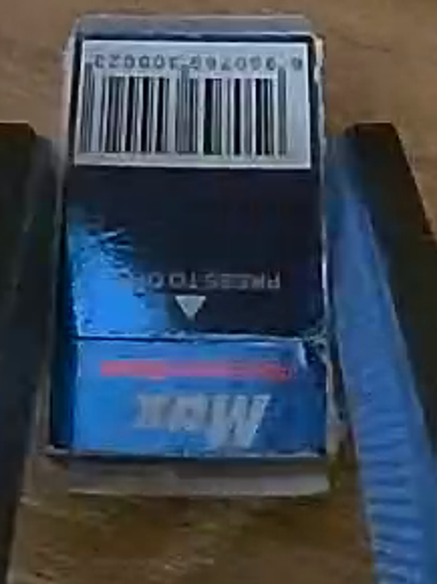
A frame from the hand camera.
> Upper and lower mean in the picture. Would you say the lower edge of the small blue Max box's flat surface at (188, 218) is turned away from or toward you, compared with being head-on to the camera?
Toward
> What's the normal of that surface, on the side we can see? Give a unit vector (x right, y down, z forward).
(0.01, -0.32, -0.95)
